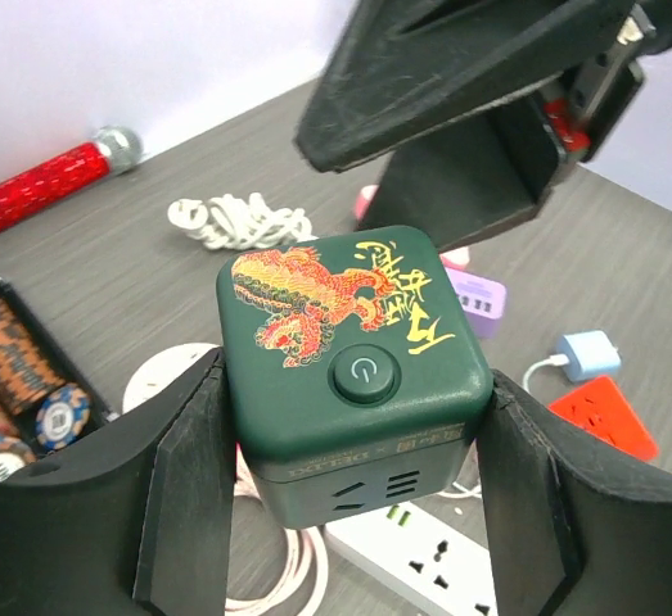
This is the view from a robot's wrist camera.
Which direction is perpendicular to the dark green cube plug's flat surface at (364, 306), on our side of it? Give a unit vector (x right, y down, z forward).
x=-0.01, y=-0.58, z=-0.82

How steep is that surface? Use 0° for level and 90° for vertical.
7°.

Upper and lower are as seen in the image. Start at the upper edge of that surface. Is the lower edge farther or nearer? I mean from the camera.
Nearer.

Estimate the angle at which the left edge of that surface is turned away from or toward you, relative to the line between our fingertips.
3° toward.

